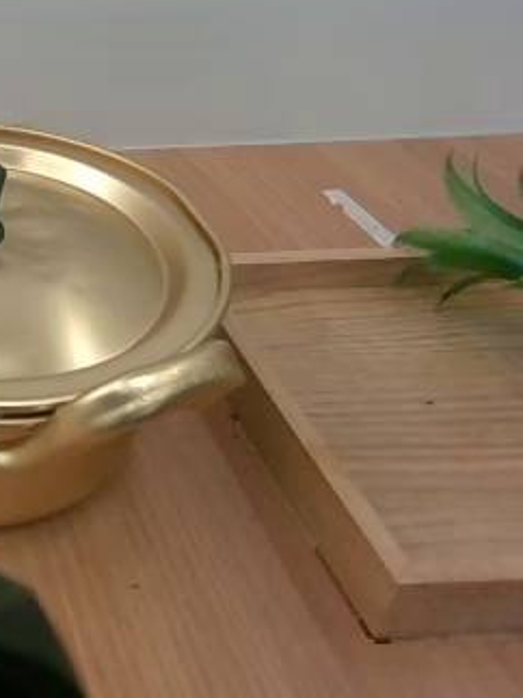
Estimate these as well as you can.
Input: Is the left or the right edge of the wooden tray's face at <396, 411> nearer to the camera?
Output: Left
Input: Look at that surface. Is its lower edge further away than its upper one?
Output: No
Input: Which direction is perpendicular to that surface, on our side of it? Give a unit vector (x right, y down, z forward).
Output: [0.23, -0.77, -0.59]
